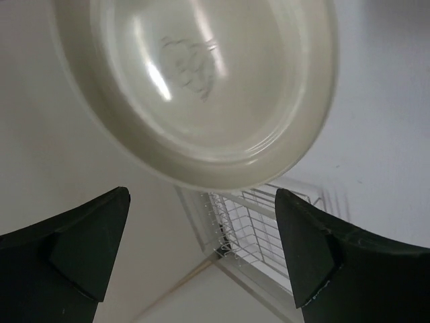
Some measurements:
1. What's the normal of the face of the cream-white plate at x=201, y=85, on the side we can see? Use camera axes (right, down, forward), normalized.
[-0.44, 0.53, -0.73]
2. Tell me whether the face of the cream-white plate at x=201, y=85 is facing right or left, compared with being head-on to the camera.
left
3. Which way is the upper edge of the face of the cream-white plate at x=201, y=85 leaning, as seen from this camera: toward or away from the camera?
toward
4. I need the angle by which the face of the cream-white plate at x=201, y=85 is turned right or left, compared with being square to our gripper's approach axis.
left by 27 deg
